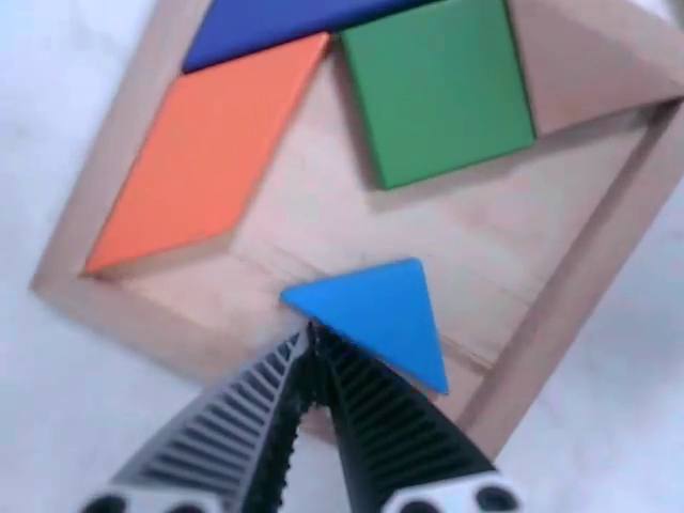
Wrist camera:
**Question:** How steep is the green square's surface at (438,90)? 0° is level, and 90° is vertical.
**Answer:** 1 deg

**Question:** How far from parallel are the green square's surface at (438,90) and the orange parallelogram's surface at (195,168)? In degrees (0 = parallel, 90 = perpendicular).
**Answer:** 3 deg

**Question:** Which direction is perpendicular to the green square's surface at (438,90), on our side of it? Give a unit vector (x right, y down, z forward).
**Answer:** [0.01, 0.13, -0.99]

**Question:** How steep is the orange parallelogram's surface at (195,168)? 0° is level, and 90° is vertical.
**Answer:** 2 deg

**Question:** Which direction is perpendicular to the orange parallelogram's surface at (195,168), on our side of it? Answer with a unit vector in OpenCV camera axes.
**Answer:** [-0.03, 0.11, -0.99]

